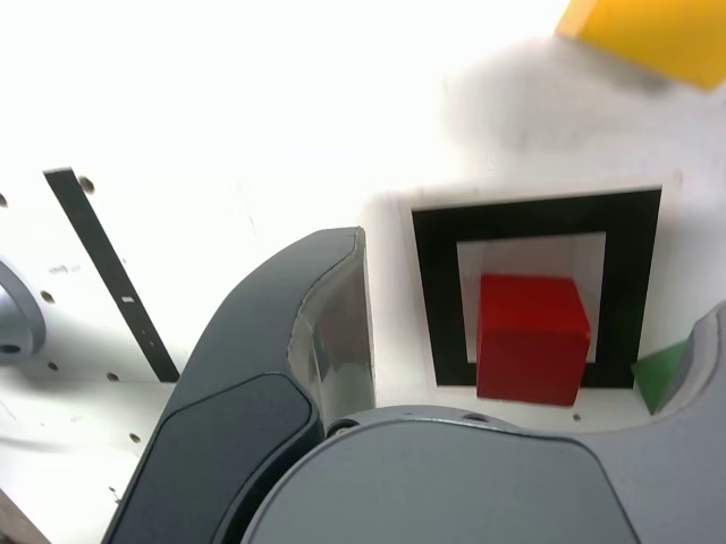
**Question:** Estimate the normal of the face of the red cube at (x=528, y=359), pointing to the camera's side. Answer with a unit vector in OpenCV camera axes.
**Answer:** [-0.23, 0.51, -0.83]

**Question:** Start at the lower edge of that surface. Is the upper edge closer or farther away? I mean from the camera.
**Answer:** Closer.

